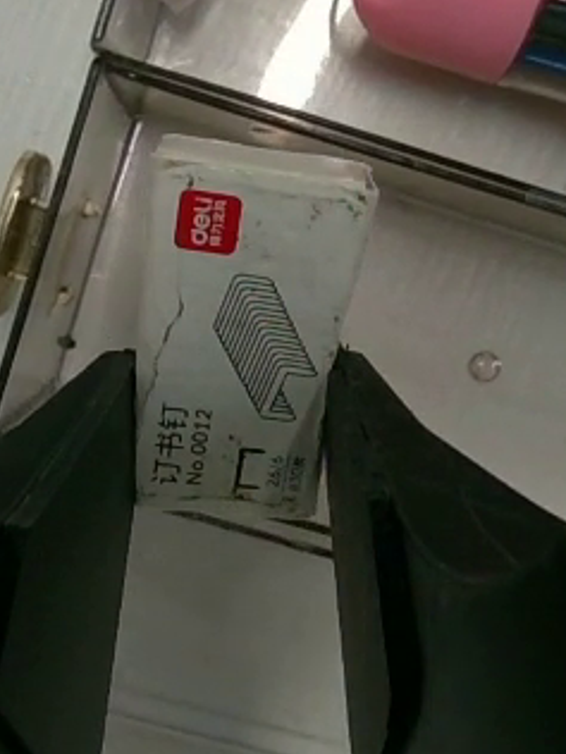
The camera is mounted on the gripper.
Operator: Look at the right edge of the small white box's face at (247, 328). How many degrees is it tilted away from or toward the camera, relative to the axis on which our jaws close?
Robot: away by 1 degree
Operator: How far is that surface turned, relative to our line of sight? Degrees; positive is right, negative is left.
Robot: 0
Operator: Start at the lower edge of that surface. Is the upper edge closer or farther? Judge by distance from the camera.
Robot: closer
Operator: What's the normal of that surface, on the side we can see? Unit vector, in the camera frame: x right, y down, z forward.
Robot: x=0.04, y=0.52, z=-0.86
